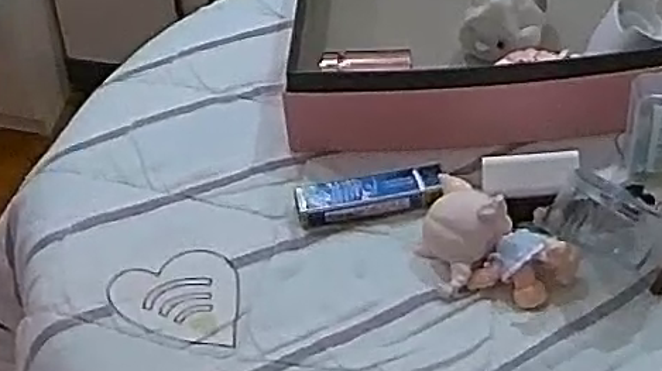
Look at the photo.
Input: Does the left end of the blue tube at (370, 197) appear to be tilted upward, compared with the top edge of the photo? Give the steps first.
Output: Ends: left (294, 210); right (444, 182)
Result: no
